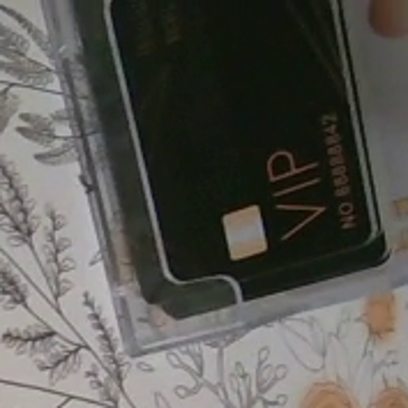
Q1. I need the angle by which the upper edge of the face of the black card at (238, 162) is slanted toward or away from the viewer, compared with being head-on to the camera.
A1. away by 4 degrees

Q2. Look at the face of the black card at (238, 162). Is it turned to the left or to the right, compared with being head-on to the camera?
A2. left

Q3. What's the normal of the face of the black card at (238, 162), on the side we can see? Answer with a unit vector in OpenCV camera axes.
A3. x=-0.21, y=-0.03, z=-0.98

